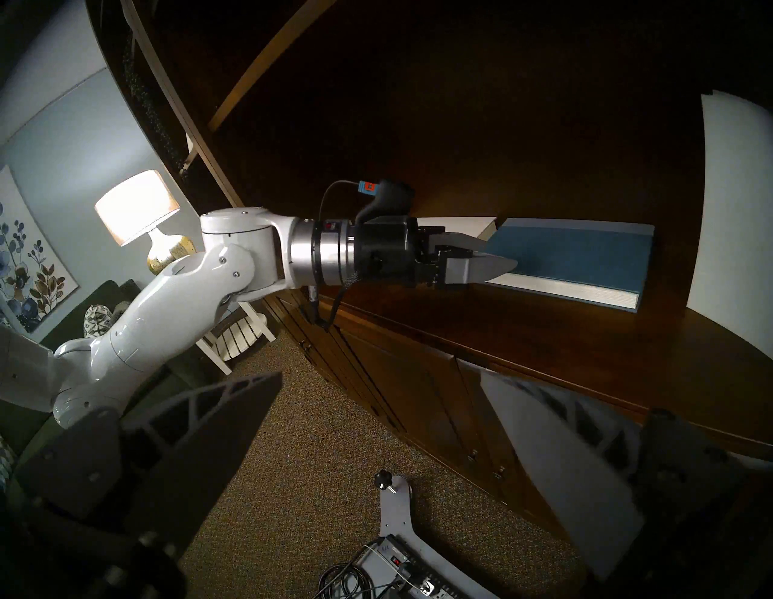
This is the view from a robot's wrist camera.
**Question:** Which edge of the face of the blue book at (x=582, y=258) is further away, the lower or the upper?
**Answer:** upper

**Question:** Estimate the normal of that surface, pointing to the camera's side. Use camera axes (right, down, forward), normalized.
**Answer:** x=-0.38, y=-0.75, z=-0.55

